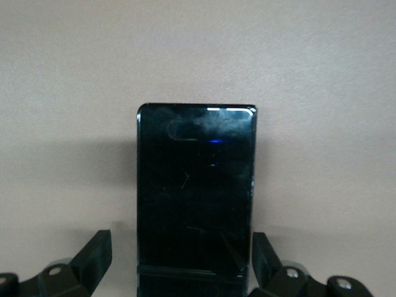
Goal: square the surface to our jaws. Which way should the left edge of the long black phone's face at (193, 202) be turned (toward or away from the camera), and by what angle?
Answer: Turn it toward the camera by 5 deg
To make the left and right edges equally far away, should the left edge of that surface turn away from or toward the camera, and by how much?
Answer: Turn it toward the camera by 7 deg
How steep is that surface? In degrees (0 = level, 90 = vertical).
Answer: 1 deg
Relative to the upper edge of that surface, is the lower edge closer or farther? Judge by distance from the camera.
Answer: Farther
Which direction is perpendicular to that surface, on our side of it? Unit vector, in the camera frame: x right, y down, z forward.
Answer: x=-0.09, y=0.09, z=-0.99
